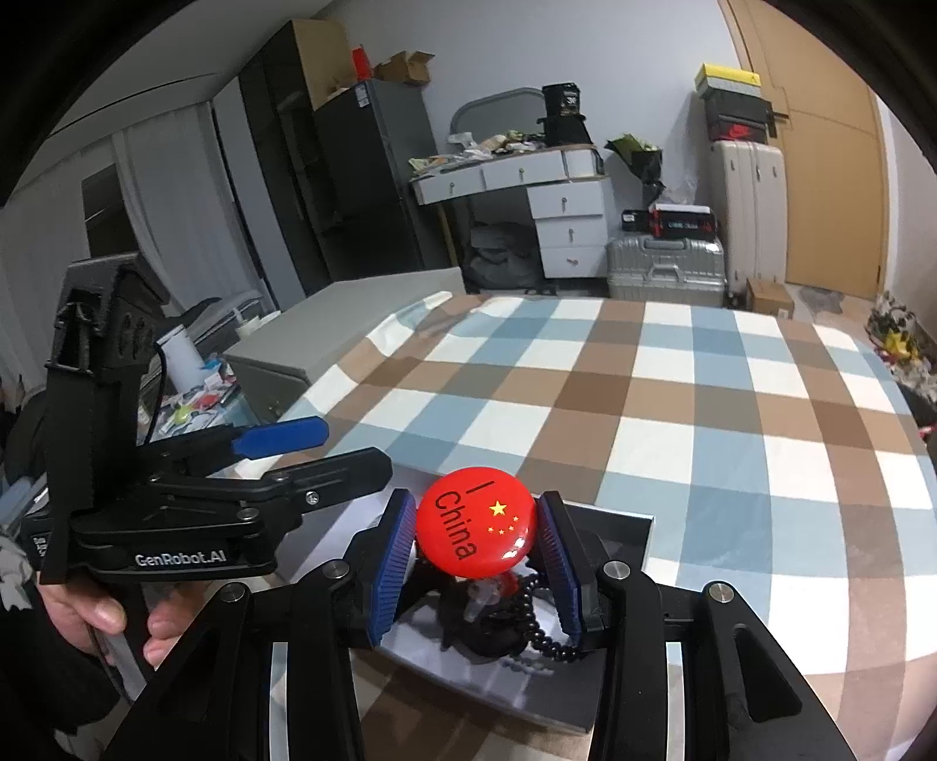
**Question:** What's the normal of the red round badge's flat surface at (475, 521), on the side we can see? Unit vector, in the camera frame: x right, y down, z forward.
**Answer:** (-0.12, -0.73, -0.67)

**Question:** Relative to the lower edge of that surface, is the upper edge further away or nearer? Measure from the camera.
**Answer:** Further away.

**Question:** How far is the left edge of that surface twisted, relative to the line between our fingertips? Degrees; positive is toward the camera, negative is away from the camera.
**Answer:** -6

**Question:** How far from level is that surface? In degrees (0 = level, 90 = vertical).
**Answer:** 13 deg.

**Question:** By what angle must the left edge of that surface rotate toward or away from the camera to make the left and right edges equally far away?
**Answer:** Turn it 7 deg toward the camera.

